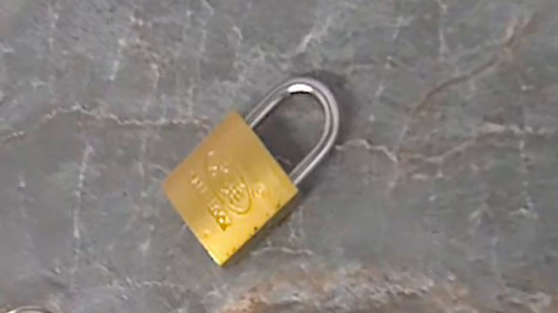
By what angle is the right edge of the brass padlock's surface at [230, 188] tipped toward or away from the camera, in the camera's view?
toward by 17 degrees
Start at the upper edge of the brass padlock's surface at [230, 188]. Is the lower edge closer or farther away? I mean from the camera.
closer
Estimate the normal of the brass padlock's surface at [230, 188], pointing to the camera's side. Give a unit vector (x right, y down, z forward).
(-0.24, -0.25, -0.94)
